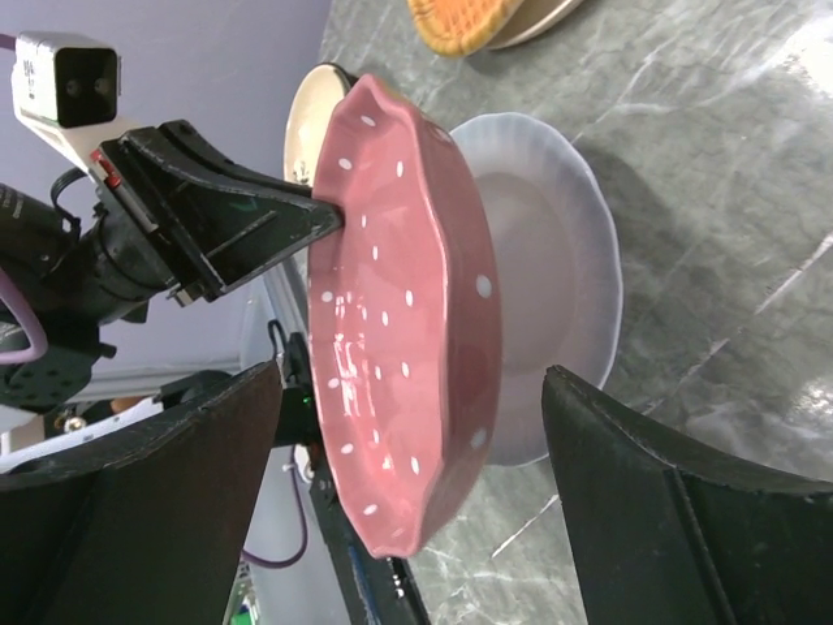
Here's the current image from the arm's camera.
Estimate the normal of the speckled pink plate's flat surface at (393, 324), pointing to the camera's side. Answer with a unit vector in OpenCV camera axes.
(-0.94, 0.06, -0.35)
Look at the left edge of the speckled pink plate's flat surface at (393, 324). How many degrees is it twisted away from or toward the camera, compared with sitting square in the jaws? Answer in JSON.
{"direction": "away", "degrees": 68}
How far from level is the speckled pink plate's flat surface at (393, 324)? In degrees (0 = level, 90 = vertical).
12°
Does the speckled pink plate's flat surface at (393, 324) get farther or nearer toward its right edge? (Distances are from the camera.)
nearer
